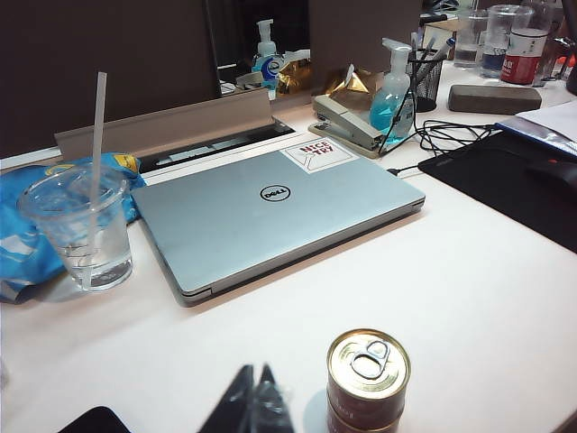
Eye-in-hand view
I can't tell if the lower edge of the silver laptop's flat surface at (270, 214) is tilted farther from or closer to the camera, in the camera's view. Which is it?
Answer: closer to the camera
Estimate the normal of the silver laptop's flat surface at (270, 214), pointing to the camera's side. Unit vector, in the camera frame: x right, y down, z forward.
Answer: (-0.03, -0.81, -0.58)
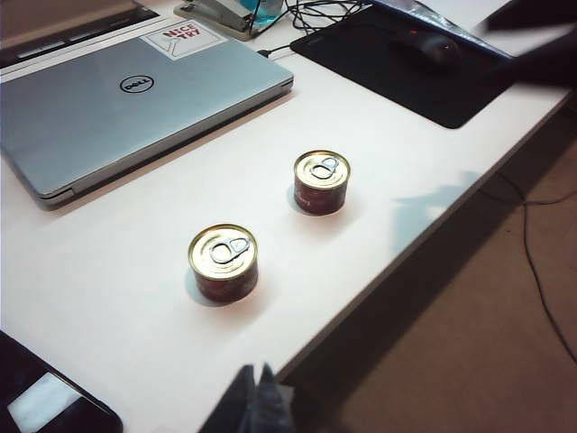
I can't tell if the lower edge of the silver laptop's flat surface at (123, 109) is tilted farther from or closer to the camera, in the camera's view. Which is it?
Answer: closer to the camera
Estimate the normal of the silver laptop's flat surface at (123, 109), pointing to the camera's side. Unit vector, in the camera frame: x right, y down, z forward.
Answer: (0.01, -0.66, -0.75)
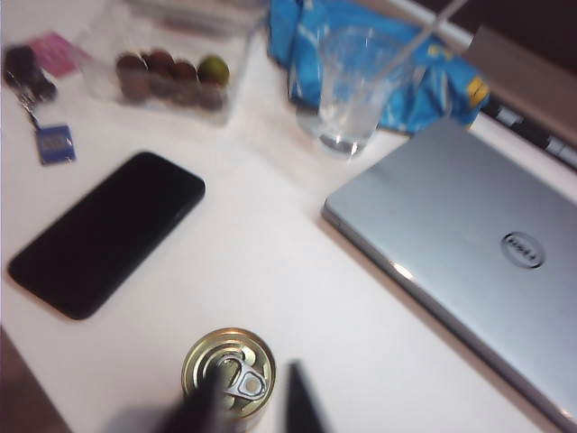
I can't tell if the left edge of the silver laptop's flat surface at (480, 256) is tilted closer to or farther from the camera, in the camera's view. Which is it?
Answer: closer to the camera
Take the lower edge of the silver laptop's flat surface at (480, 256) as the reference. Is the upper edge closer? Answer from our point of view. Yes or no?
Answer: no
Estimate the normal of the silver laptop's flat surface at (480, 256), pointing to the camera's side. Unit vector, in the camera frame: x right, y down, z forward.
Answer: (0.14, -0.59, -0.79)
